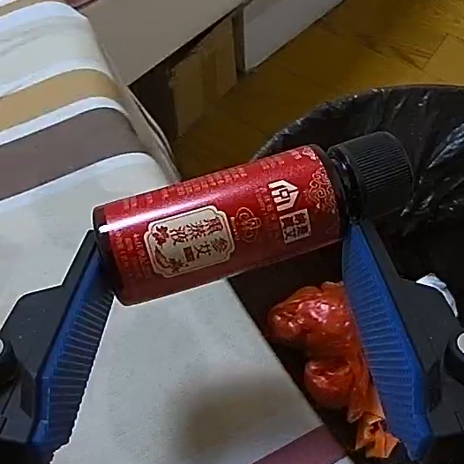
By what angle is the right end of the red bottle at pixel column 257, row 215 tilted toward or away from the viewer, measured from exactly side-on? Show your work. Ends: right column 409, row 163; left column 103, row 260
Axis, left to right (right, down, forward): x=0.95, y=-0.30, z=0.09
Result: away by 9 deg
